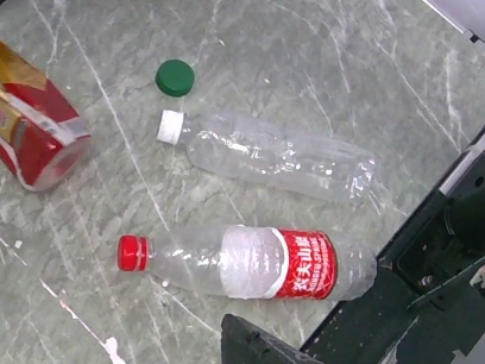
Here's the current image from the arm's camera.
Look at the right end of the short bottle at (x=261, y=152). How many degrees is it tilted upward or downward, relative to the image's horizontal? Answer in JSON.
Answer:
{"direction": "down", "degrees": 14}
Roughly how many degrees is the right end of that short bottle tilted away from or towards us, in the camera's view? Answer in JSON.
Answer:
{"direction": "away", "degrees": 14}
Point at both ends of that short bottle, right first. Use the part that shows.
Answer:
(x=372, y=181) and (x=159, y=127)
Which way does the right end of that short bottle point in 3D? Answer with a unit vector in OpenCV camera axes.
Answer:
(0.94, 0.26, 0.21)
